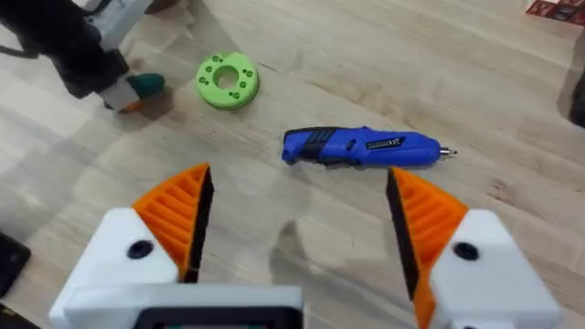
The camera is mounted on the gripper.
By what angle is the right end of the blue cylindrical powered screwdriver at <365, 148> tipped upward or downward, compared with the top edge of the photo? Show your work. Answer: Ends: right <456, 154>; left <282, 141>
Result: downward by 4°
